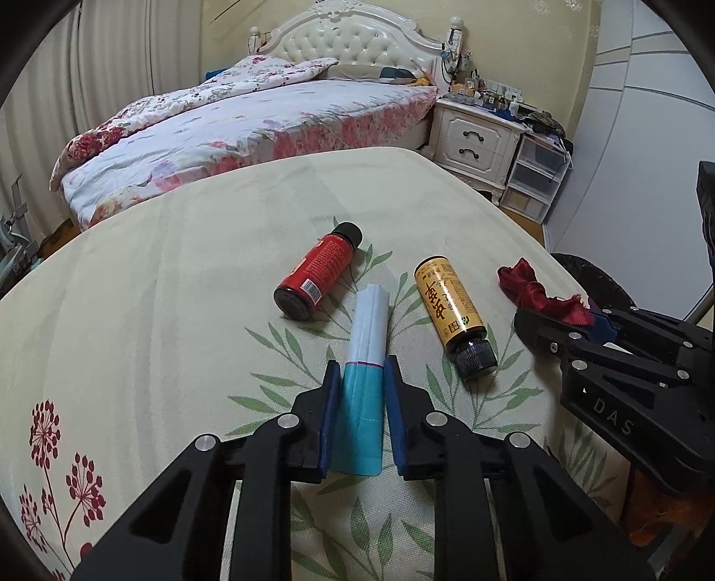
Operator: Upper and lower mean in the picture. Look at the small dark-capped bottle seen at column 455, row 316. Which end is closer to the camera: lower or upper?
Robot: the lower end
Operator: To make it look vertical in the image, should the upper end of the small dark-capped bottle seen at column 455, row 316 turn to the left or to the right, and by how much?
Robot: turn it 24 degrees to the right
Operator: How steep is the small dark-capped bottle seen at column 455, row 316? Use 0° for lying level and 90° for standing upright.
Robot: 4 degrees
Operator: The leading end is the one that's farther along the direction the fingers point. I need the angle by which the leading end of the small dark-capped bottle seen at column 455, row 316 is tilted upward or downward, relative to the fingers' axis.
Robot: 40 degrees upward
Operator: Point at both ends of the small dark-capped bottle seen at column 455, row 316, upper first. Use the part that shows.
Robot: column 428, row 258 and column 479, row 376
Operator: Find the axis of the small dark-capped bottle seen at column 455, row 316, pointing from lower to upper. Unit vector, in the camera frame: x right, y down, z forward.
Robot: x=-0.21, y=-0.79, z=0.58
